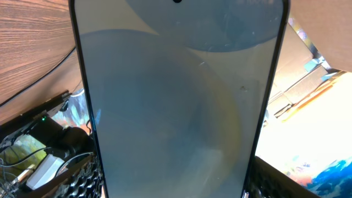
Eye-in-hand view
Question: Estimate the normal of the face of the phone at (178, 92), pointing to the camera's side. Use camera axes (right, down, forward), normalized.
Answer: x=-0.06, y=0.34, z=-0.94

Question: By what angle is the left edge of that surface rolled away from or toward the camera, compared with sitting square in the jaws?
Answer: 3 deg away from the camera

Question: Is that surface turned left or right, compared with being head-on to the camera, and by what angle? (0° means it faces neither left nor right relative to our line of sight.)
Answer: 3 deg left

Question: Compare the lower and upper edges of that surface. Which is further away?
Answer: the lower edge

